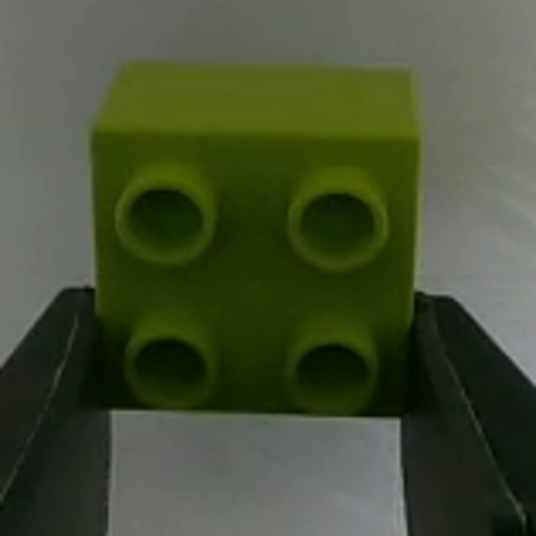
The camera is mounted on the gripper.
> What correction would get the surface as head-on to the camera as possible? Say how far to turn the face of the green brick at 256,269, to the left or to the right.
turn it 1° right
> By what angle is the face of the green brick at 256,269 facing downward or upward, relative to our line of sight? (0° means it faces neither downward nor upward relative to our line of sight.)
24° down
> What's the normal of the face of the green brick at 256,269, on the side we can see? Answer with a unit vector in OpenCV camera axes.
(0.00, 0.41, -0.91)
